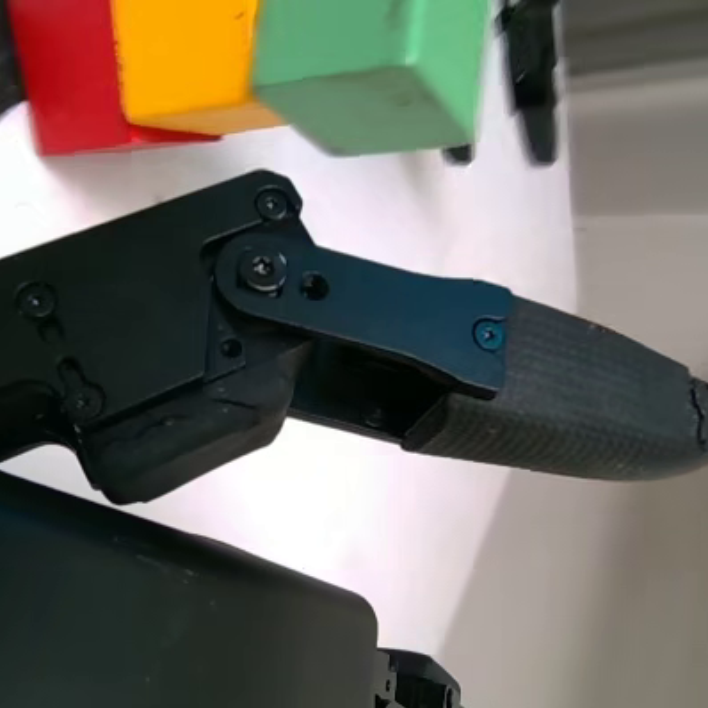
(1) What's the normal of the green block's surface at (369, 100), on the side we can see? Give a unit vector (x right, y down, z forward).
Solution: [-0.12, 0.99, -0.10]
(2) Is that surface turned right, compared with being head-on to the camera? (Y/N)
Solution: N
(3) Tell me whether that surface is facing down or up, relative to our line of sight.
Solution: down
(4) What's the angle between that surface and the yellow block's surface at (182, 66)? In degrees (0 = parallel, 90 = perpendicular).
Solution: 68°
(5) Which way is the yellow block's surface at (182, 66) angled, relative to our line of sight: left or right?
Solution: left
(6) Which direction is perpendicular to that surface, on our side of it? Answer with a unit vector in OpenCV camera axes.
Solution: [-0.46, 0.25, -0.86]
